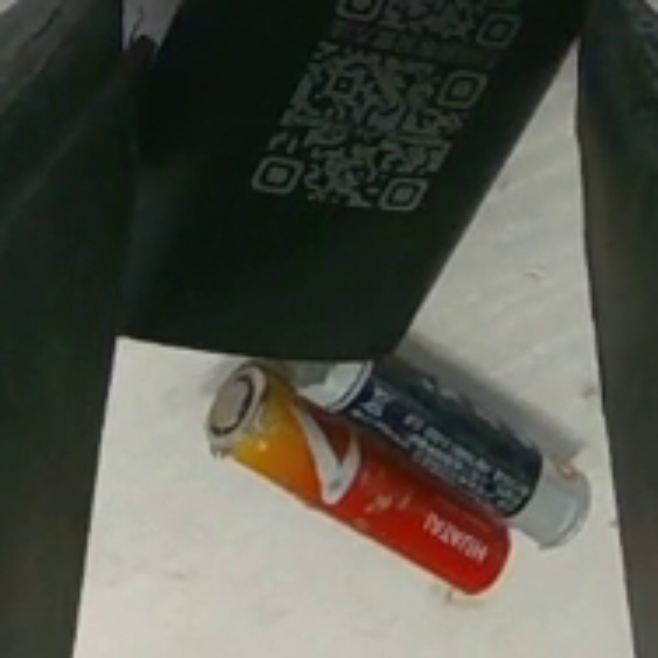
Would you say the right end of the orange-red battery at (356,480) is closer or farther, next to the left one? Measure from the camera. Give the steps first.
Ends: right (502,568); left (216,395)
Axis, left to right (right, down, forward): x=0.74, y=0.46, z=0.48
Result: Farther

